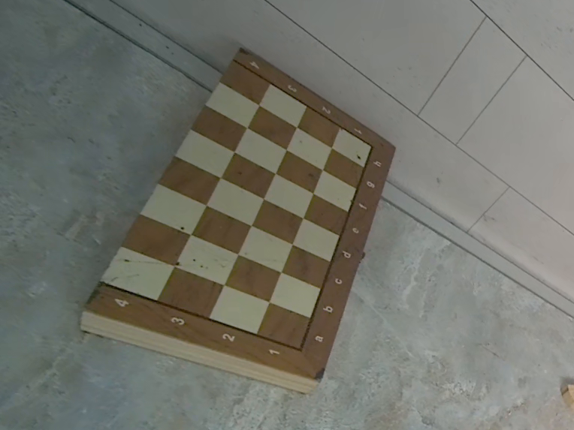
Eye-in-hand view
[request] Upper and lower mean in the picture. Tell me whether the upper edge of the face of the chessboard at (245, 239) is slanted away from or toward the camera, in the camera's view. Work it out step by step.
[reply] Normal (right, down, forward): x=0.29, y=-0.50, z=-0.81
Result: away
